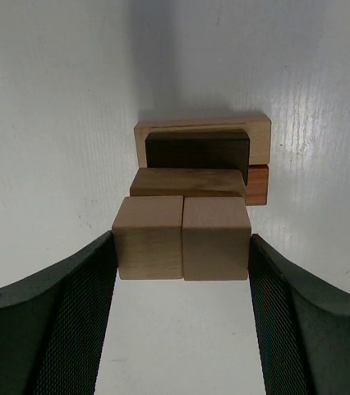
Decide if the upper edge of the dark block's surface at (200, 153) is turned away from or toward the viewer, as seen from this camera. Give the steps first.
Normal (right, down, forward): x=-0.10, y=0.32, z=-0.94
Result: toward
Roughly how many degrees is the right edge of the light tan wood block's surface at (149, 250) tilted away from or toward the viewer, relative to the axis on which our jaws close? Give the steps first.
Normal (right, down, forward): x=-0.06, y=0.42, z=-0.91
Line between the fingertips: x=1.00, y=0.01, z=-0.07
Result: 1 deg away
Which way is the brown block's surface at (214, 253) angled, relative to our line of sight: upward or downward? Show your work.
Normal (right, down, forward): x=-0.07, y=0.42, z=-0.91
Result: down
